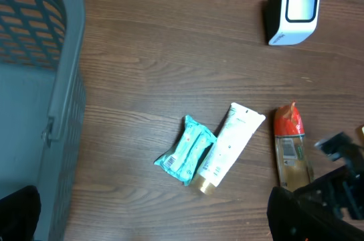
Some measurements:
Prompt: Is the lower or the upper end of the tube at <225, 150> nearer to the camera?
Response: lower

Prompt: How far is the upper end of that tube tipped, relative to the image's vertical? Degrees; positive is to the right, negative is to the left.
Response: 32

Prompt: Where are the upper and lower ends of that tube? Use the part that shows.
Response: <251, 109> and <200, 190>

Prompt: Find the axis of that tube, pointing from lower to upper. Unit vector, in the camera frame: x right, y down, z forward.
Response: [0.55, -0.77, 0.32]

